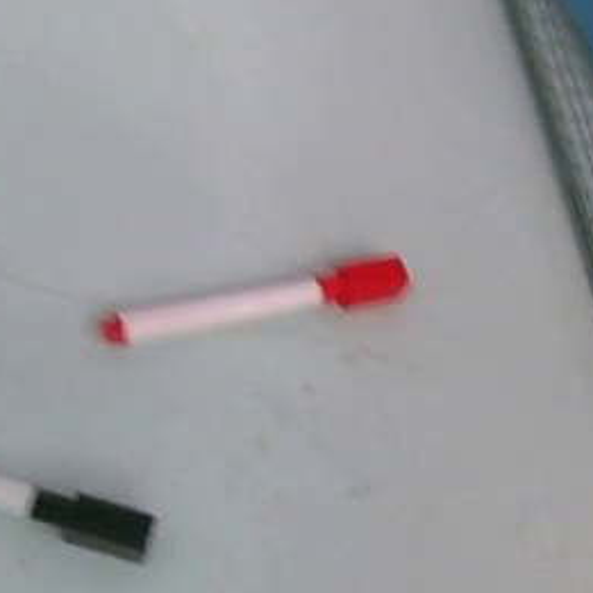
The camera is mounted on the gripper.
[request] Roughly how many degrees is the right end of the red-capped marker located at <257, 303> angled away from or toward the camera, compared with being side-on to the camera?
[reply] away by 21 degrees
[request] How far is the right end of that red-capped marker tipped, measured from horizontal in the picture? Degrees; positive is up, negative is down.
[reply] 11
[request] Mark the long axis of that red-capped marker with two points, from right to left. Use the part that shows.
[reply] <409, 273> and <99, 335>
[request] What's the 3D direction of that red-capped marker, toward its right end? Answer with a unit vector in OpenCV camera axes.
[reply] x=0.90, y=-0.19, z=0.39
